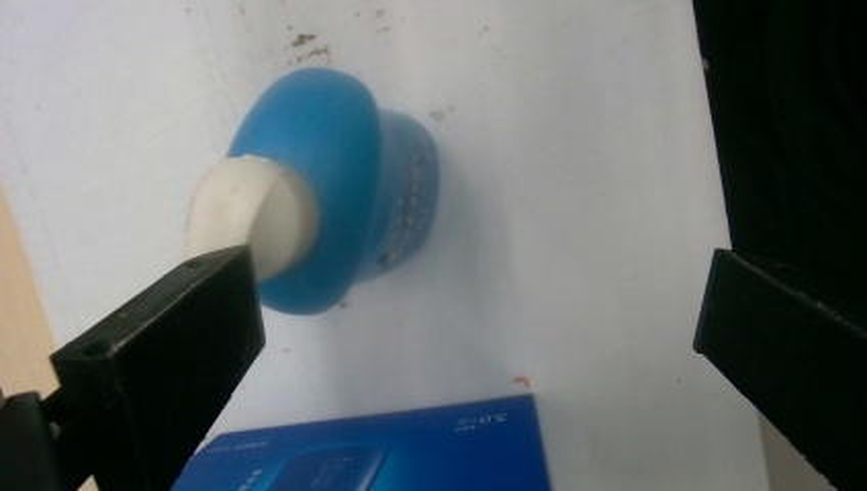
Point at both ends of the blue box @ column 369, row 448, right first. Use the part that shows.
column 540, row 433 and column 178, row 463
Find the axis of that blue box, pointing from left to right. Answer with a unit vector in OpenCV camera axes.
[0.96, -0.17, -0.21]
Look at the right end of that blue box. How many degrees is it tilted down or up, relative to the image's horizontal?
Up by 5 degrees
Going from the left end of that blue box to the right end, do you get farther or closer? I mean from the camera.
Closer
